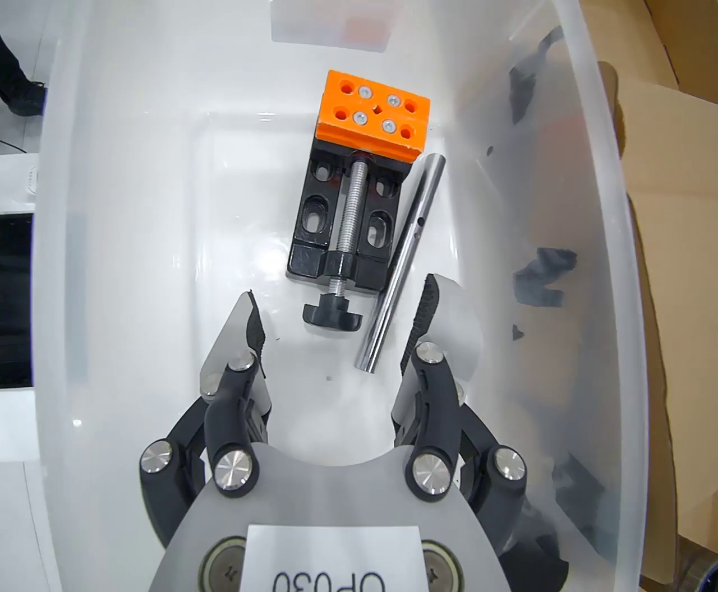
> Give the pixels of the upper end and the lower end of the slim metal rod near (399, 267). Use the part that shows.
(437, 154) and (363, 370)
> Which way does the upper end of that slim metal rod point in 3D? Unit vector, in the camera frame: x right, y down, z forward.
x=0.34, y=-0.94, z=0.07
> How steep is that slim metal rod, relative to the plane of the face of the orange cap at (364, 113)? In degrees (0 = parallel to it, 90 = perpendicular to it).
1 degree
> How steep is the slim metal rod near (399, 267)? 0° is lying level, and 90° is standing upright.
1 degree
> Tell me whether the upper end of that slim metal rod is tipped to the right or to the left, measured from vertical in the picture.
right
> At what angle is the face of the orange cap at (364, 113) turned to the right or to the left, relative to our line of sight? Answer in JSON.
{"direction": "right", "degrees": 13}
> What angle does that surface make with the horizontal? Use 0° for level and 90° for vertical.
1 degree
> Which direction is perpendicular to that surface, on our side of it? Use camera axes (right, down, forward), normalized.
x=0.17, y=0.00, z=-0.99
